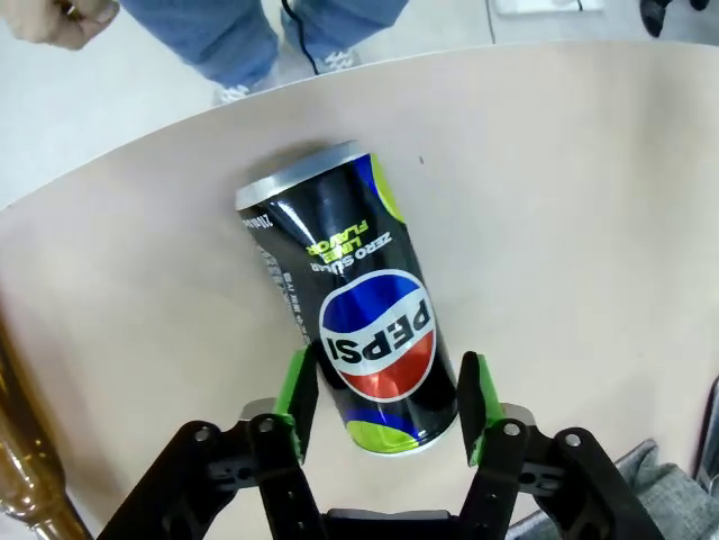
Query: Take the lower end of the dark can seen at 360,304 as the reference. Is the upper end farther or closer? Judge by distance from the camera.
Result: closer
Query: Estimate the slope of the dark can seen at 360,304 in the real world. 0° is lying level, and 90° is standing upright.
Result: 8°
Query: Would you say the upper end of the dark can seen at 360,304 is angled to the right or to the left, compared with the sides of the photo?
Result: left
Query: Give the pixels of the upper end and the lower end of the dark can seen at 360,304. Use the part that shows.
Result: 298,161 and 424,446
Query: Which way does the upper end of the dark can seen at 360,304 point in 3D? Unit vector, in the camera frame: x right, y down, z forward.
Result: (-0.40, -0.91, -0.14)
